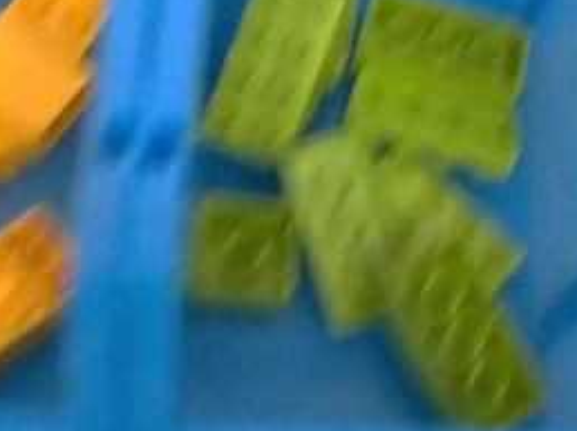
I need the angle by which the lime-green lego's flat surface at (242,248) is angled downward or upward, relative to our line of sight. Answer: upward by 16 deg
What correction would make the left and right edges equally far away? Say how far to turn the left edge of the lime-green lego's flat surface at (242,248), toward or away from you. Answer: turn it away from me by 8 deg
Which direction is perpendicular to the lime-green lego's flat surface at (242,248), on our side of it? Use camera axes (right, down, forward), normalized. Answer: x=0.18, y=-0.32, z=-0.93
